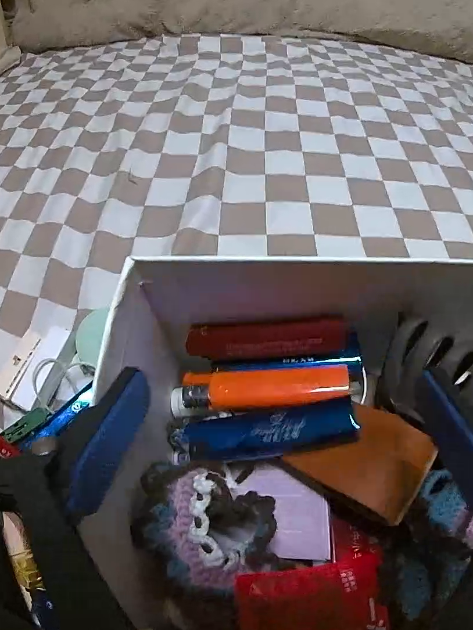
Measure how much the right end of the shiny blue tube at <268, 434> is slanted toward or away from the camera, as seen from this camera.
Toward the camera by 8°.

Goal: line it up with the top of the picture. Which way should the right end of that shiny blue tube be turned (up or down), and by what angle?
Turn it down by 10°.

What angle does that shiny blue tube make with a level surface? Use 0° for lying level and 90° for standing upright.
11°.

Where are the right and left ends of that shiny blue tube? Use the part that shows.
<357, 416> and <179, 446>

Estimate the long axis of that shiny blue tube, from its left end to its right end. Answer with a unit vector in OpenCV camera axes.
(0.97, -0.20, -0.16)

